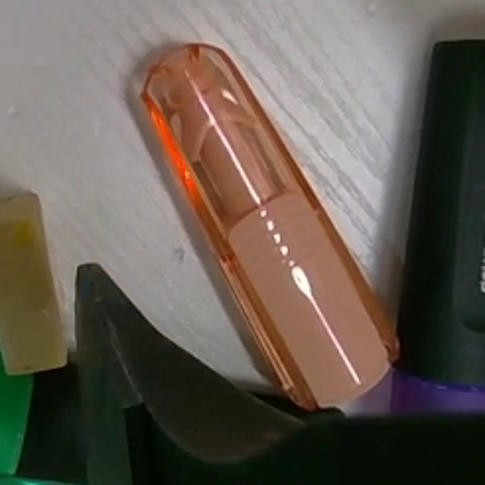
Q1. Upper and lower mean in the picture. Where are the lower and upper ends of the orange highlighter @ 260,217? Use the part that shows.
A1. 360,394 and 166,53

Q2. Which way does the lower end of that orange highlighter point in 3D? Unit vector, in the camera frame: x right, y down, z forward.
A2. x=0.46, y=0.83, z=0.31

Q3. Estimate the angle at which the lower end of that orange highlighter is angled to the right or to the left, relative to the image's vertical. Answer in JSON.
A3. {"direction": "right", "degrees": 30}

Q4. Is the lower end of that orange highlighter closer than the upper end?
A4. No.

